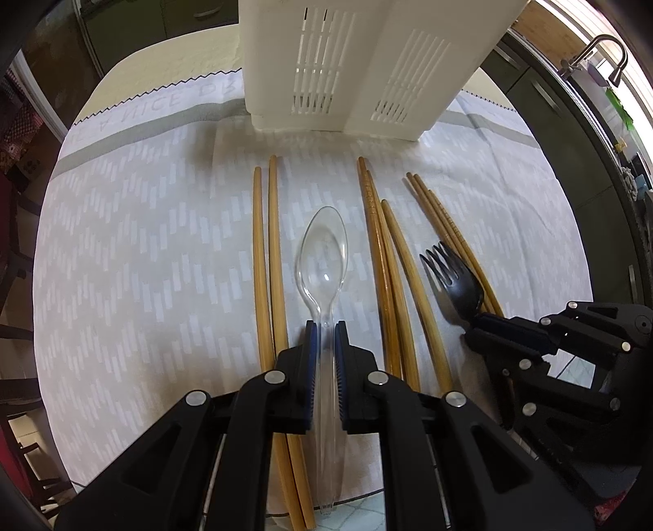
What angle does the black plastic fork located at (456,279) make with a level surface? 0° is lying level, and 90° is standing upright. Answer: 14°
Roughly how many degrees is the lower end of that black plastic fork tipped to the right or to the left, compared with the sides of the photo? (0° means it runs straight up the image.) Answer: 32° right
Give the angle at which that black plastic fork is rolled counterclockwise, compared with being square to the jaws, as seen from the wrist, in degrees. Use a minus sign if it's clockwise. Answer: 33
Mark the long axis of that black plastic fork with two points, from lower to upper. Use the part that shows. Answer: (478,315) and (433,244)
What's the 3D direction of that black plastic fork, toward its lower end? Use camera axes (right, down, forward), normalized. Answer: (0.45, 0.81, -0.37)
